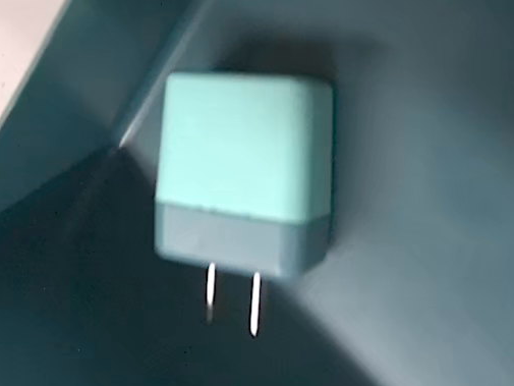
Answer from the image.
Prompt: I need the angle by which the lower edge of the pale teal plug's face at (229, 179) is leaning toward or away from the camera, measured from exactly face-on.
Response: Away by 2 degrees

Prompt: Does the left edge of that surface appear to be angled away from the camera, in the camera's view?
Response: Yes

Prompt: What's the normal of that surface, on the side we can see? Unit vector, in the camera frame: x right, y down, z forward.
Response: (-0.28, 0.06, -0.96)

